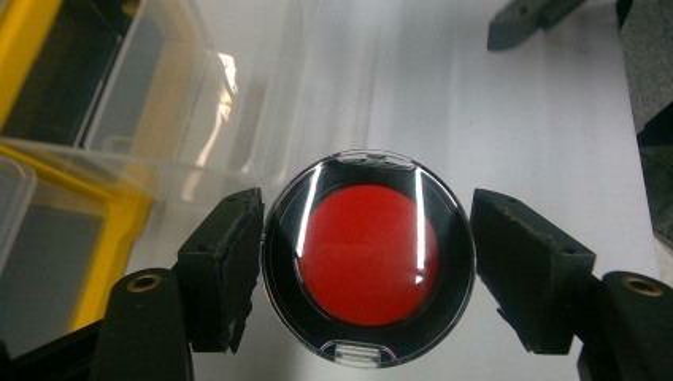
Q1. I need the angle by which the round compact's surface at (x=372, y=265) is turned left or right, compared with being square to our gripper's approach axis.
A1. left by 1°

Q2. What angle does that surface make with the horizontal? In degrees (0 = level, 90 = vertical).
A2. 2°

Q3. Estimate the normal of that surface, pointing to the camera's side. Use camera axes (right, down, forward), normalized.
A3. x=-0.02, y=-0.27, z=-0.96

